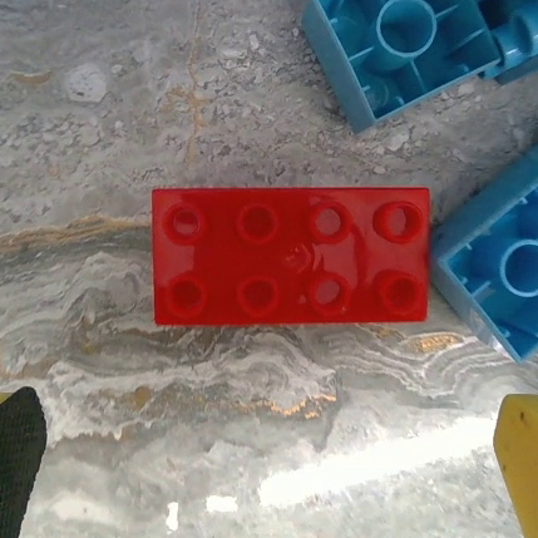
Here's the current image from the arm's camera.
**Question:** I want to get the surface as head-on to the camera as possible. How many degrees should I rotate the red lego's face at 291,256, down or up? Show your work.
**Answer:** Normal (right, down, forward): [0.08, 0.18, -0.98]
Result: turn it up by 9°

